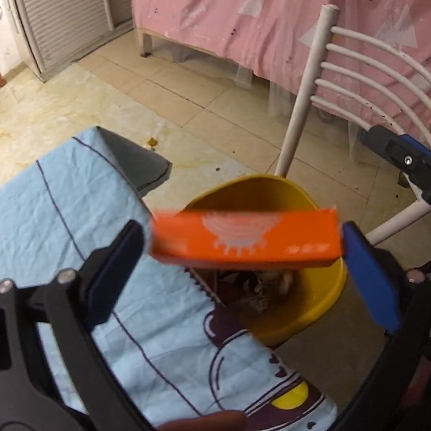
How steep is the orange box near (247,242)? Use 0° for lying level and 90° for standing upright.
2°
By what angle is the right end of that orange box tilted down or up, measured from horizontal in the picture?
down by 1°
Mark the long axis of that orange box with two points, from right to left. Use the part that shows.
(343,240) and (150,235)
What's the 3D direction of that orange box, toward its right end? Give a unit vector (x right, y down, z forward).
x=1.00, y=0.05, z=-0.07
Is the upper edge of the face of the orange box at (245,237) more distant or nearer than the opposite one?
more distant
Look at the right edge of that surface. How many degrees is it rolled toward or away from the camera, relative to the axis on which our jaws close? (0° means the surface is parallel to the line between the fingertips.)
away from the camera by 1°
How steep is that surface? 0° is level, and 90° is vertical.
4°
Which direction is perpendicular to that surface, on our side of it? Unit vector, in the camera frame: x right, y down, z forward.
x=-0.06, y=-0.36, z=-0.93
